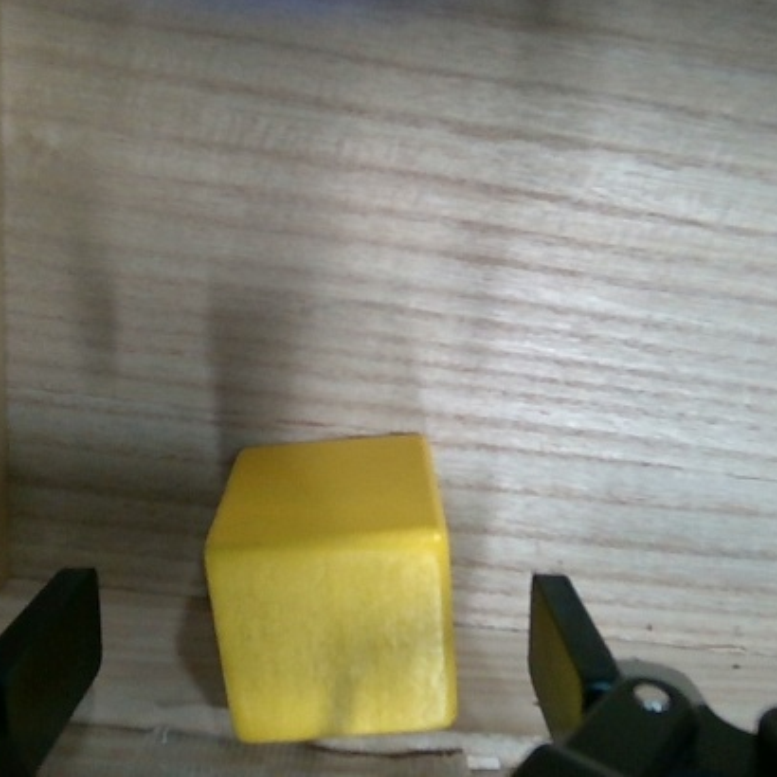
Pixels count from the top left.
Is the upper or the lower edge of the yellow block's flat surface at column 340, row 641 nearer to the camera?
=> Upper
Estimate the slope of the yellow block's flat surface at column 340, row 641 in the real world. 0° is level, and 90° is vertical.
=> 2 degrees
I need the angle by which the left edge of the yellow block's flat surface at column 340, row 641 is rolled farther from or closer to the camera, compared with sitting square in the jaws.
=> 0 degrees
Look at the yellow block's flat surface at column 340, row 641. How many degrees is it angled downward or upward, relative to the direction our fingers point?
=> 7 degrees down
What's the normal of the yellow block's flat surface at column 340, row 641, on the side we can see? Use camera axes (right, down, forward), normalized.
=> x=0.03, y=0.31, z=-0.95
